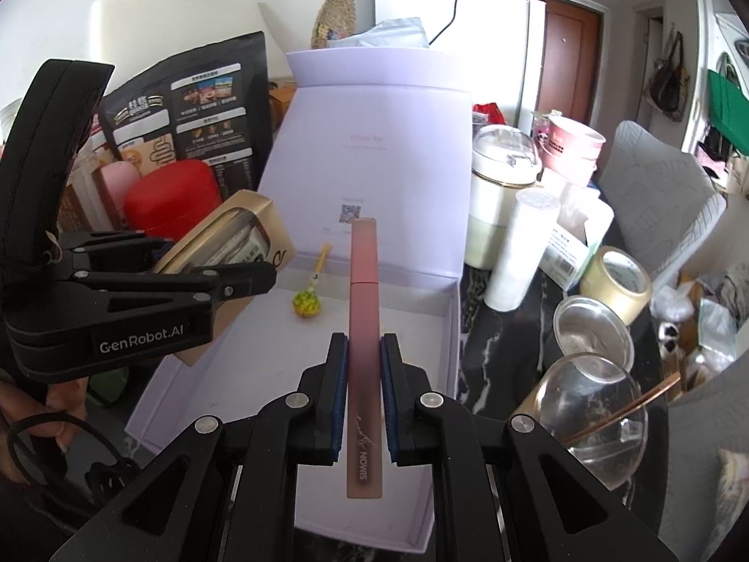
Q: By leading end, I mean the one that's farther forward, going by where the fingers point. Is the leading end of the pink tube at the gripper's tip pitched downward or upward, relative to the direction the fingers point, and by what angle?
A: 40° up
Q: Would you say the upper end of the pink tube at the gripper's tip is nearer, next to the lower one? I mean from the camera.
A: nope
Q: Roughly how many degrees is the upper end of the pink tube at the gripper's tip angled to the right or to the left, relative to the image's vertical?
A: 0°
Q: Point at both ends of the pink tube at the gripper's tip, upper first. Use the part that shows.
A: <364, 218> and <364, 499>
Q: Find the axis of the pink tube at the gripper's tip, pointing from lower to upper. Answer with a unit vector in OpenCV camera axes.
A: [-0.02, -0.85, 0.52]
